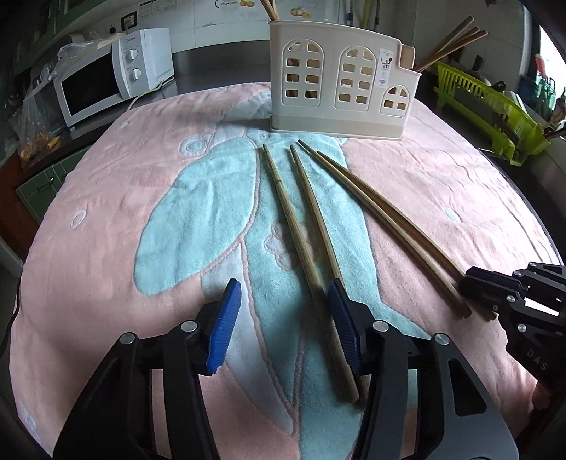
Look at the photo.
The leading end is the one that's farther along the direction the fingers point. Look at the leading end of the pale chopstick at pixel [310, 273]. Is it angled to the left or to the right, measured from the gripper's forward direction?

to the left

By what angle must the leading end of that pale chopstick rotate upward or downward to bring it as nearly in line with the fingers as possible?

turn it downward by 38°

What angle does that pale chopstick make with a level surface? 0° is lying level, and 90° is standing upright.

1°

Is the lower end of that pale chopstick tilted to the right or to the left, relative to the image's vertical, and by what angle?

to the right by 19°

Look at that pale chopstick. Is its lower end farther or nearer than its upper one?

nearer

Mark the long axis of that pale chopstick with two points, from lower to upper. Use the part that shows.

[353, 402] and [264, 143]

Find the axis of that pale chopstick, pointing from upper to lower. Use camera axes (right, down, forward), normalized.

[0.24, 0.78, -0.58]

